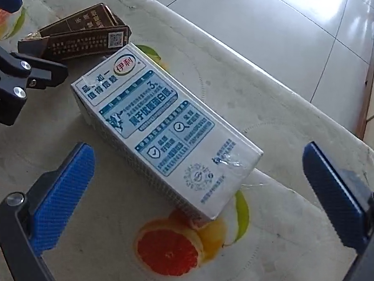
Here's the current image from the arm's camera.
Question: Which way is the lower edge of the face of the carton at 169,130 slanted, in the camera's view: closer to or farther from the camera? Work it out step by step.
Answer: Normal (right, down, forward): (0.15, -0.33, -0.93)
Result: Closer.

